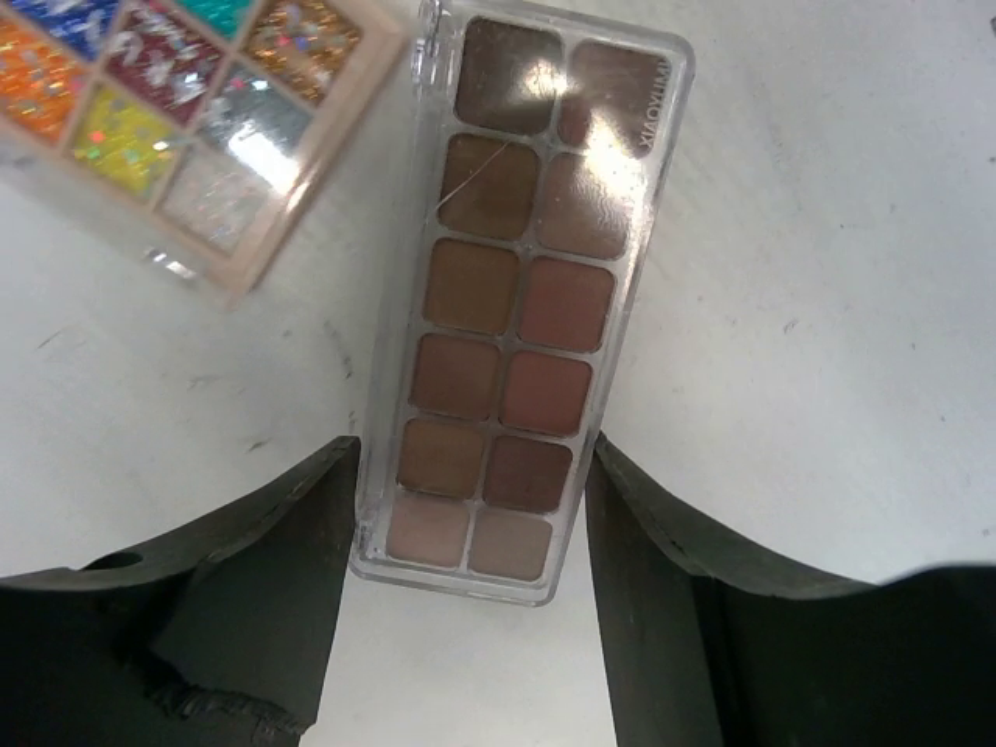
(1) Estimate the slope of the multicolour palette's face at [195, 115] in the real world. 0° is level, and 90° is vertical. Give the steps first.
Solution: Normal (right, down, forward): [0.08, 0.44, -0.89]
Up: [0.06, 0.43, -0.90]
Result: 2°.
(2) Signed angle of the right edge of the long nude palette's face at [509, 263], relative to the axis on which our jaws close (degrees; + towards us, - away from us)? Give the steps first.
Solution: Normal (right, down, forward): [-0.04, 0.31, -0.95]
Line between the fingertips: [1.00, 0.01, 0.00]
Result: 2
